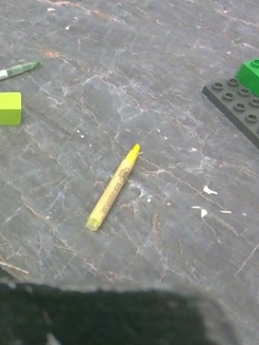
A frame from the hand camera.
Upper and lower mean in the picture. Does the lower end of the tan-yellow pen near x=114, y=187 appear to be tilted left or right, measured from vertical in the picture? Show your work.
Ends: lower x=90, y=229; upper x=138, y=145
Result: Left.

